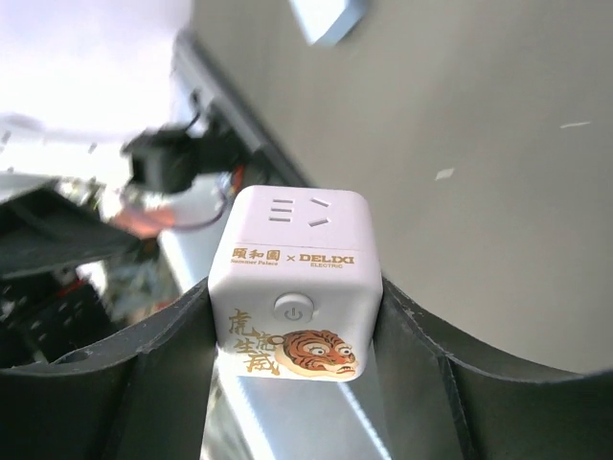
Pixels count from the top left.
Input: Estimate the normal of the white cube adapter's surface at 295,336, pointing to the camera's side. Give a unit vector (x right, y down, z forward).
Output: (-0.02, 0.51, -0.86)
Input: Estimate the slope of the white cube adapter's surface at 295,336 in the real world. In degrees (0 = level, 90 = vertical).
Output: 54 degrees.
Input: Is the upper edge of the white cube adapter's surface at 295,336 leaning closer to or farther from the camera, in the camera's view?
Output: Closer to the camera.
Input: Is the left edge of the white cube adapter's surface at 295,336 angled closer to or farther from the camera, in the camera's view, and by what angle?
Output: Farther from the camera by 3 degrees.
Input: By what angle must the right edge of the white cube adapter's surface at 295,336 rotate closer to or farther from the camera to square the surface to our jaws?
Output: Turn it farther from the camera by 2 degrees.
